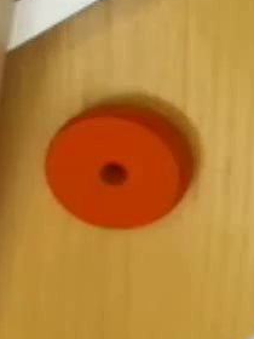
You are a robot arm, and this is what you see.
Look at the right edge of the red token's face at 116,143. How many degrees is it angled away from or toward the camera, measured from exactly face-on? toward the camera by 23°
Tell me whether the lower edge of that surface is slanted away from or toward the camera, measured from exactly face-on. away from the camera
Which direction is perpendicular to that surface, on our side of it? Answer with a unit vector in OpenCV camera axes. [-0.35, 0.41, -0.84]
